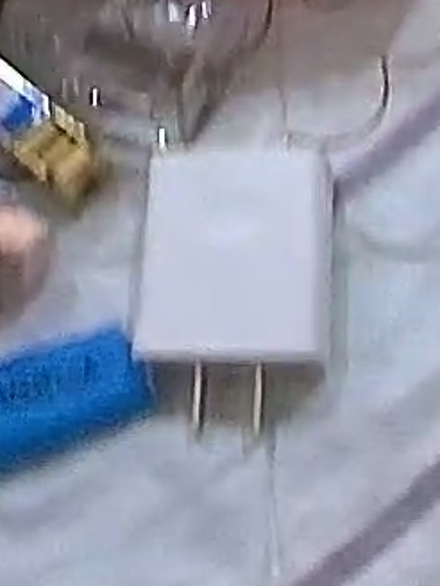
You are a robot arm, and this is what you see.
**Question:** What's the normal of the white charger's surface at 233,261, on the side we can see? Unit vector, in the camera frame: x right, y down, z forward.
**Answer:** x=-0.14, y=-0.26, z=-0.95

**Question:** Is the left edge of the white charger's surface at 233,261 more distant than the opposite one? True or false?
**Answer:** True.

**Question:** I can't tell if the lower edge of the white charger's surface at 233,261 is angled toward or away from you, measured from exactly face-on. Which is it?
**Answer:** Toward me.

